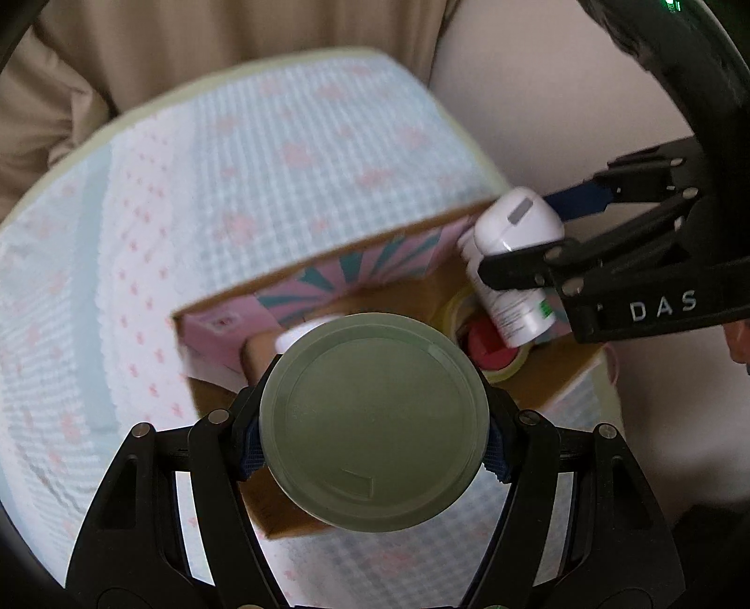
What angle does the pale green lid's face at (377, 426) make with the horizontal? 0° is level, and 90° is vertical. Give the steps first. Normal (right, down, forward): x=0.02, y=-0.37, z=-0.93
Up: x=0.14, y=-0.27, z=-0.95
Result: 9 degrees
